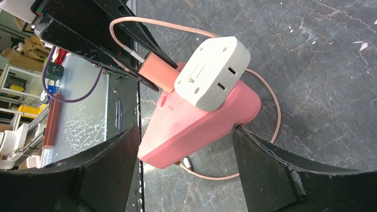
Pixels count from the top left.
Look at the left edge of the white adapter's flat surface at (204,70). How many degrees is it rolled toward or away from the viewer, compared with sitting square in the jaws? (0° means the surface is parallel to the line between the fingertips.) 50° away
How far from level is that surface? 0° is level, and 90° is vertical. 20°
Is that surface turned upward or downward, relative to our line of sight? up
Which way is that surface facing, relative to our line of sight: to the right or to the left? left
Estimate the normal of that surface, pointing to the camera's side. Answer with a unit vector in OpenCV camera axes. x=-0.76, y=-0.46, z=-0.46
